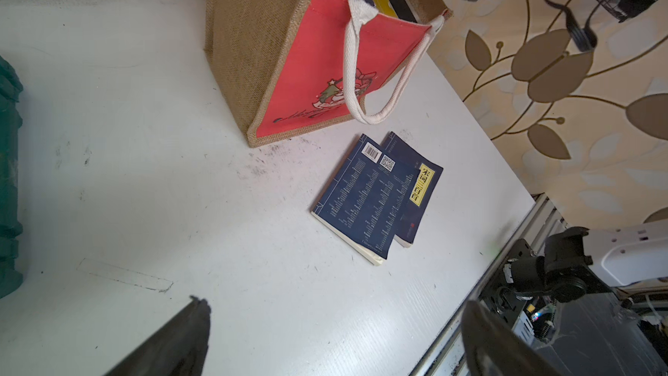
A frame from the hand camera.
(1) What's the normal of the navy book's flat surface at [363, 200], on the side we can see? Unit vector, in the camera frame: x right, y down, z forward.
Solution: (0.31, -0.41, -0.85)
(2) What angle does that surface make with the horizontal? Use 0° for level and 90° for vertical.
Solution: 4°
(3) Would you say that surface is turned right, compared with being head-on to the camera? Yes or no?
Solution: yes
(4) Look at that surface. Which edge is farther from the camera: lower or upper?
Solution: the upper edge
